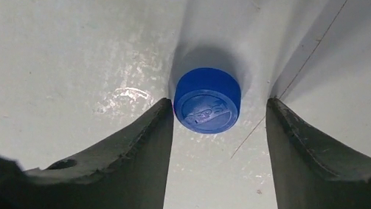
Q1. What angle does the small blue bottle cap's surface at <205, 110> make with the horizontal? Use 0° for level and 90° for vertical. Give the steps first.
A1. Normal (right, down, forward): [-0.13, 0.65, -0.75]
Up: [-0.15, 0.69, -0.71]
Result: 3°

